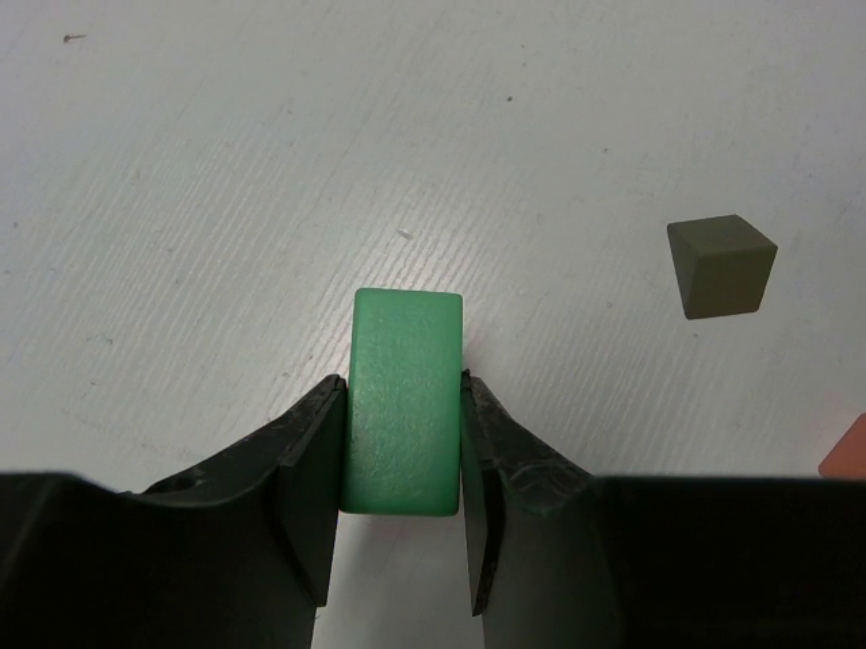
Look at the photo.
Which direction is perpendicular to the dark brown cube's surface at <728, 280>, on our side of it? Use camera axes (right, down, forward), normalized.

(0.05, 0.56, -0.83)

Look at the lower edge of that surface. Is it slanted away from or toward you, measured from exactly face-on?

away from me

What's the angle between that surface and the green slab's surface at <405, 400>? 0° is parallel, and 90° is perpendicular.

52 degrees

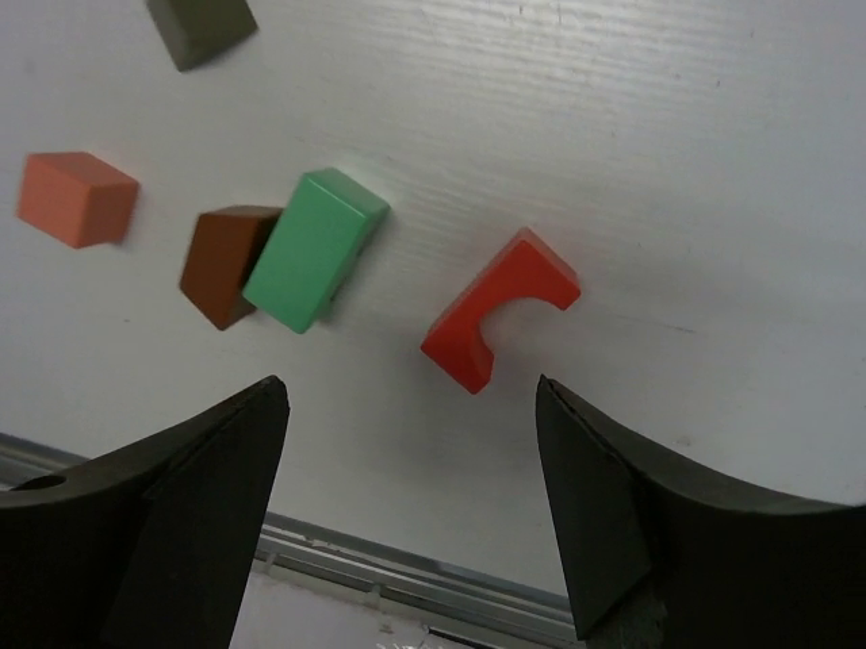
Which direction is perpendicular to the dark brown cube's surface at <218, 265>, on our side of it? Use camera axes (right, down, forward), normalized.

(-0.15, 0.34, -0.93)

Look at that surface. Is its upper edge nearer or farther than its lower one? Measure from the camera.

nearer

